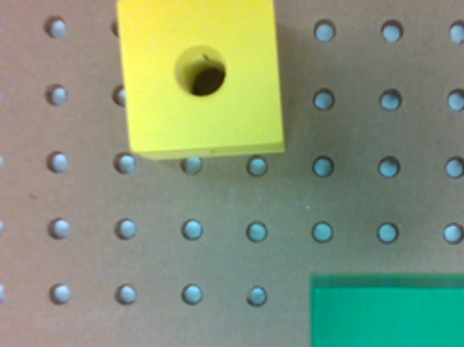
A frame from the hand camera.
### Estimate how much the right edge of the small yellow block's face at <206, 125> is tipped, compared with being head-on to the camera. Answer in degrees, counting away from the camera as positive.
-8

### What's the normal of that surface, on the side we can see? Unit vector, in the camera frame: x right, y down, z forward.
(-0.10, -0.01, -1.00)

